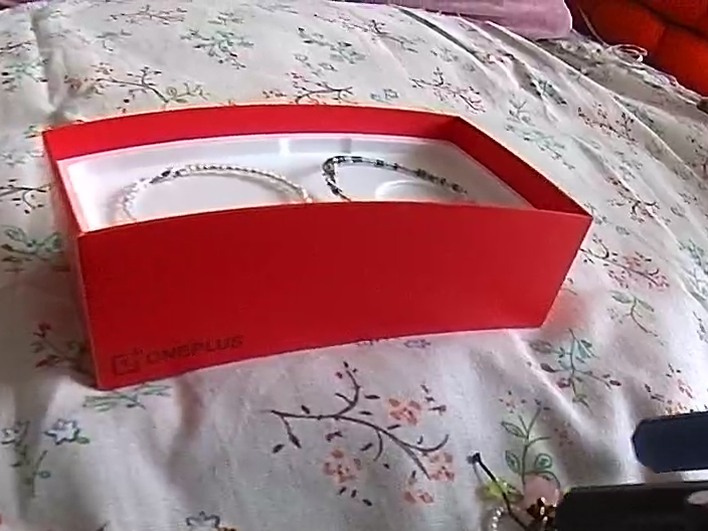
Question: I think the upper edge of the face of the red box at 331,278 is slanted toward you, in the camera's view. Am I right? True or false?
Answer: True.

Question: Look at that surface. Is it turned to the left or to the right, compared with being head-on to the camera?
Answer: Right.

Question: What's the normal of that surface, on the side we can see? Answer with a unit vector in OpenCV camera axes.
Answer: [0.43, 0.52, -0.74]

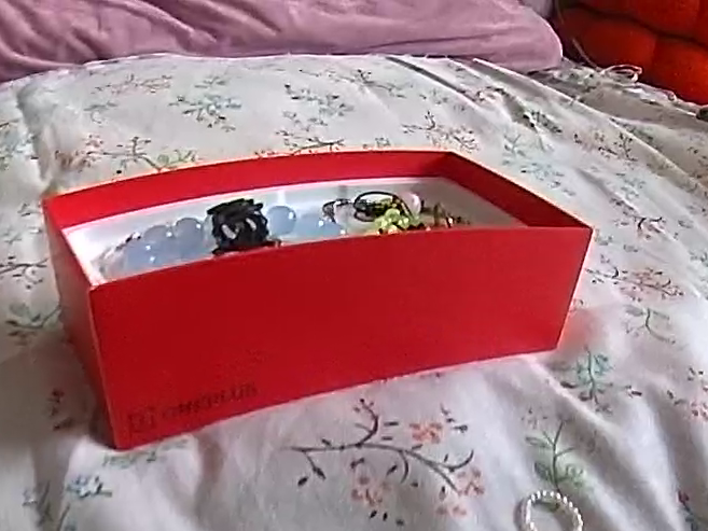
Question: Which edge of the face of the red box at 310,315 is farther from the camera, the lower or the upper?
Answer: Lower.

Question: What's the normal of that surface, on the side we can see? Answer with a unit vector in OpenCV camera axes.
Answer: [0.48, 0.38, -0.79]

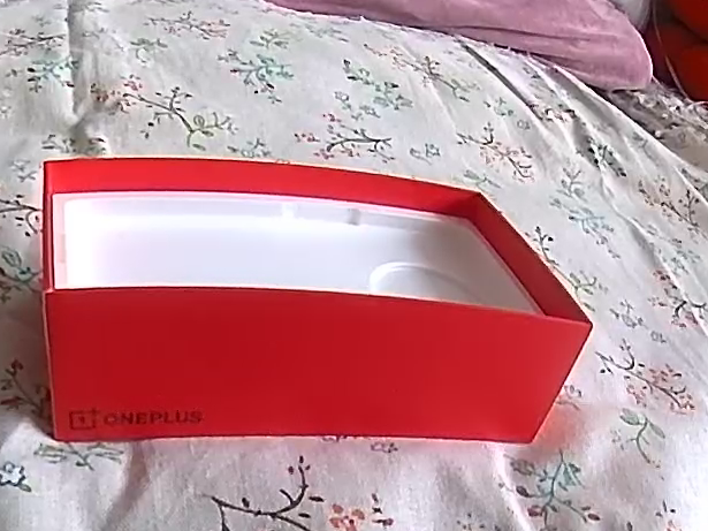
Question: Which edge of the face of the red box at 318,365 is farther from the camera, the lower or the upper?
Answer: Lower.

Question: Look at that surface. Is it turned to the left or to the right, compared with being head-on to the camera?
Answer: Right.

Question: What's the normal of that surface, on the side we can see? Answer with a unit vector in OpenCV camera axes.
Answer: [0.30, 0.51, -0.80]

